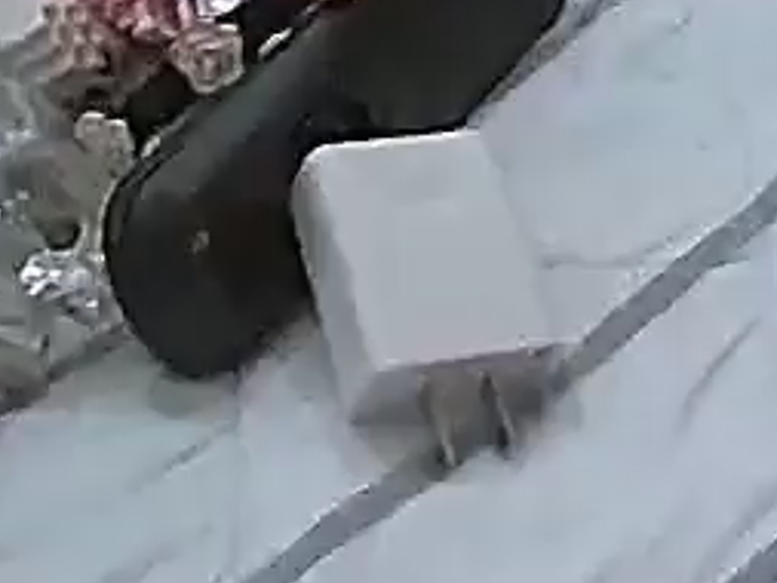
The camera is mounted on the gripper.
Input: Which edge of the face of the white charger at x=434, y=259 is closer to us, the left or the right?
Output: left
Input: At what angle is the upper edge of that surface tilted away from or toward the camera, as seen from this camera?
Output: 32° away
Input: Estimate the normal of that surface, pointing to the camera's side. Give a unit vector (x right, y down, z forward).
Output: (0.27, -0.49, -0.83)
